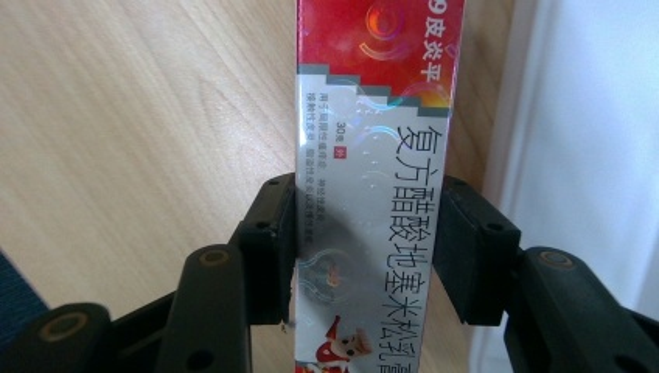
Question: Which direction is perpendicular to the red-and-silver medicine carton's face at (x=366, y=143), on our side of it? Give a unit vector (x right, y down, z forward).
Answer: (-0.10, 0.24, -0.97)

